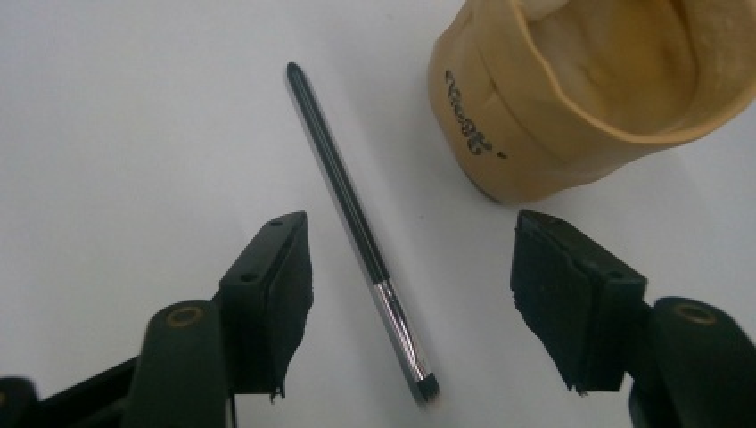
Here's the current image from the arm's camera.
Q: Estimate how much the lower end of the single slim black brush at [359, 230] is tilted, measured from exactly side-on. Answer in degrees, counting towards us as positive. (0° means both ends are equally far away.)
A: 6
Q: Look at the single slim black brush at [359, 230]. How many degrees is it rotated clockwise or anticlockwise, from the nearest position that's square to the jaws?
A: Anticlockwise by 24°
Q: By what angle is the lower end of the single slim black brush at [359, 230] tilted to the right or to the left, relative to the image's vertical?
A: Right by 22°
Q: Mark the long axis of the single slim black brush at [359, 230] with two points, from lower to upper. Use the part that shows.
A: [427, 401] and [292, 62]
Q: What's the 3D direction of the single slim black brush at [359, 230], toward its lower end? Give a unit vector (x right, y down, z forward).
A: x=0.38, y=0.92, z=-0.10
